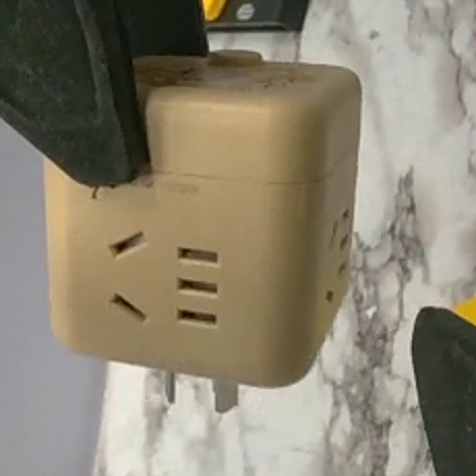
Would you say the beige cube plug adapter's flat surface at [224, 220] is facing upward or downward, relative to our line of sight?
Down
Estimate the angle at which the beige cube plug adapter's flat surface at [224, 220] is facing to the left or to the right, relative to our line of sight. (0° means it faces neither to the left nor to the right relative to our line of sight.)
Left by 18°
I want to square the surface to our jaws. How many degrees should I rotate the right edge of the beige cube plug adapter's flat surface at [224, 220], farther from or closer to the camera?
Turn it farther from the camera by 19°
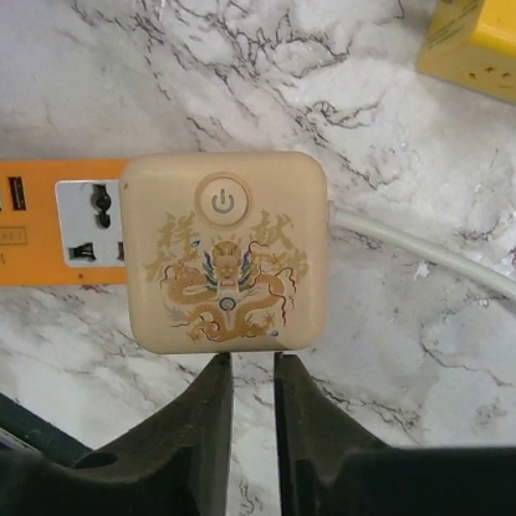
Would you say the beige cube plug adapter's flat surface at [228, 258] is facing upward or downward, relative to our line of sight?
Down
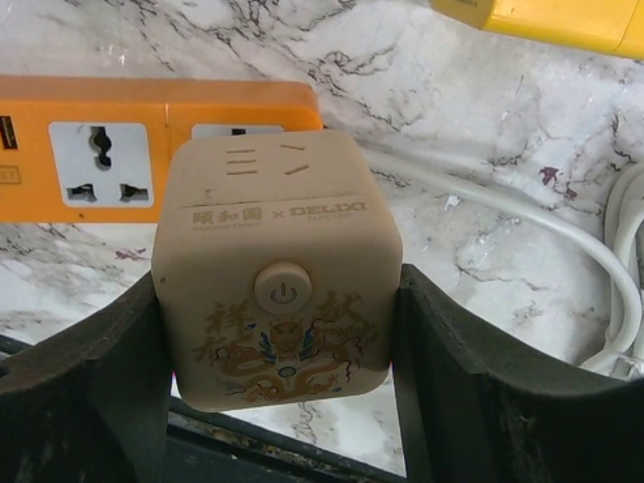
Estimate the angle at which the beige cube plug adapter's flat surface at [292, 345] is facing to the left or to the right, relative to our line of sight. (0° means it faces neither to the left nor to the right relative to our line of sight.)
Right by 7°
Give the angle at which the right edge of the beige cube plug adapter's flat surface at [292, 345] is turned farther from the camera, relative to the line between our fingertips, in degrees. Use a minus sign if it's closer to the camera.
8
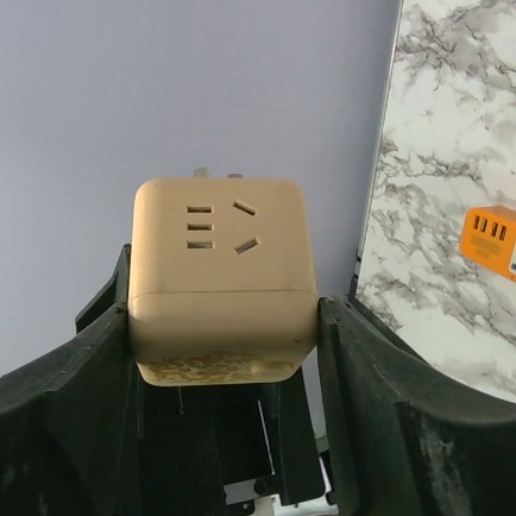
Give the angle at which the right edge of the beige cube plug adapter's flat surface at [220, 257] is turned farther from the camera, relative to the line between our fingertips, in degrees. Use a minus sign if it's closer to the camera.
7
